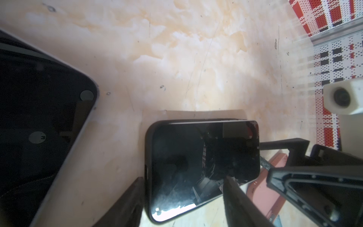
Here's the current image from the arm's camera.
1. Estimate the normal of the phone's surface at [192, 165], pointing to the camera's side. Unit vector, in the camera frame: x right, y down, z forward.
(0.48, -0.02, -0.88)
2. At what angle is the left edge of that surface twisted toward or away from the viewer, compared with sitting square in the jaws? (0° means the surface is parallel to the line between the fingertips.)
29° toward
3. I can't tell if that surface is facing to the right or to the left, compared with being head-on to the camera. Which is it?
right
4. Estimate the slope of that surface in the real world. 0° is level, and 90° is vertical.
6°
